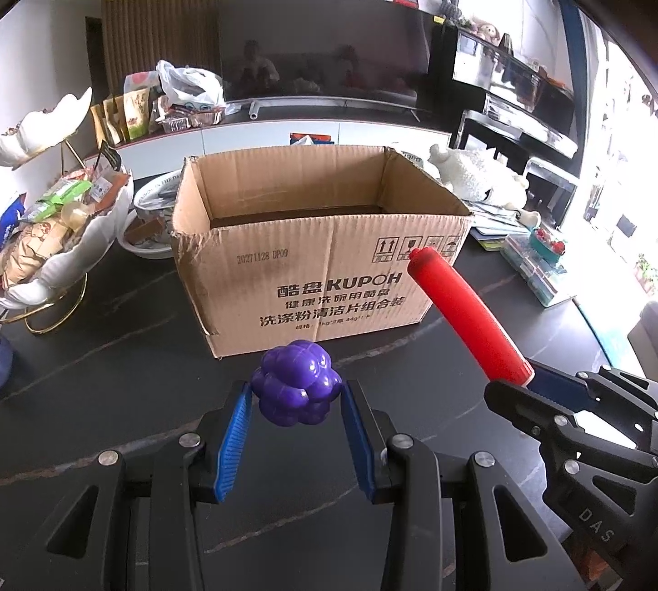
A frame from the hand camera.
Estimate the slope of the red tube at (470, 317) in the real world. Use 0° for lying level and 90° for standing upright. 4°
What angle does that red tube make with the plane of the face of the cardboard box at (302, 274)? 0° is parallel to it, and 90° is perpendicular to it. 76°
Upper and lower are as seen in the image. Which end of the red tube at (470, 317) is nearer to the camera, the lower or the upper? the lower end
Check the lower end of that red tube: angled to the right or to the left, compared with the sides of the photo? to the right
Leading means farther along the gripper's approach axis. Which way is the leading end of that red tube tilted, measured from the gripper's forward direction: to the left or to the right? to the left
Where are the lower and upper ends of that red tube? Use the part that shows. (519, 390) and (413, 250)
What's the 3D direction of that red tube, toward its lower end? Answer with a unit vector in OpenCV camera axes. [0.48, 0.72, -0.49]
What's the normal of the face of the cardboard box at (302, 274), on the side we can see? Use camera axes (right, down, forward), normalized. [0.27, 0.75, -0.61]
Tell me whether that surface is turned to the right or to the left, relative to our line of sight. to the right
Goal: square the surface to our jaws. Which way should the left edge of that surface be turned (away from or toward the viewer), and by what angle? turn it 11° away from the viewer
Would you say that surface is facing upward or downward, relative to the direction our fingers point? downward
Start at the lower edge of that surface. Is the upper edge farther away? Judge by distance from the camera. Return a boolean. false
